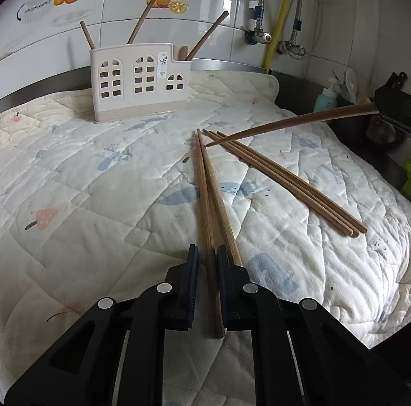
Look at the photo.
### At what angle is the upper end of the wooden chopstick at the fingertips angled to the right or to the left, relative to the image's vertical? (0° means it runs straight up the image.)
6 deg to the left

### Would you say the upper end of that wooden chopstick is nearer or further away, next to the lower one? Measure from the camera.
further away

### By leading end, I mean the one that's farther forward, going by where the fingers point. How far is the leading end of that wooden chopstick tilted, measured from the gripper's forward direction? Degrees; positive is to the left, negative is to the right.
5

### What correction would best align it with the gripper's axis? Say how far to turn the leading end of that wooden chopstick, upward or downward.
turn it 28 deg downward

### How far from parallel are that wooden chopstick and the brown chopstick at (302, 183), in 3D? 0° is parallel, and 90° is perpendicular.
36 deg

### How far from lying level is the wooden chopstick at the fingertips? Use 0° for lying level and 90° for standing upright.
0 deg

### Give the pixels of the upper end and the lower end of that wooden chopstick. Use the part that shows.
(197, 135) and (219, 337)

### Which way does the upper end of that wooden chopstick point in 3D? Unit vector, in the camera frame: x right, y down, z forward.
[-0.07, -0.69, 0.72]

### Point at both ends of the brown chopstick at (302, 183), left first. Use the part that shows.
(232, 140) and (365, 233)

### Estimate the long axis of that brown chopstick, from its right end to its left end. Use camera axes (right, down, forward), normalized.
[-0.65, -0.57, 0.50]

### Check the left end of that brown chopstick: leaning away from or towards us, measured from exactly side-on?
away from us

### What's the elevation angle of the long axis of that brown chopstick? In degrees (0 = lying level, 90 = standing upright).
1 deg

